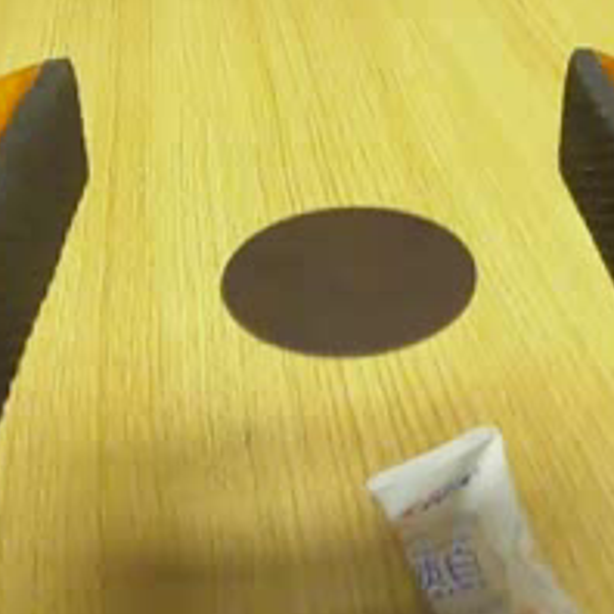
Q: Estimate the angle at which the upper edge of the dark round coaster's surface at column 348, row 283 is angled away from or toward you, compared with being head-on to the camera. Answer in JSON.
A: {"direction": "away", "degrees": 37}
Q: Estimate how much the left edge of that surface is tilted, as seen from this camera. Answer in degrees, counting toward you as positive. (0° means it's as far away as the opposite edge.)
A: -3
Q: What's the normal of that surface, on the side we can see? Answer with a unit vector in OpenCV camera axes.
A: (-0.06, -0.59, -0.81)
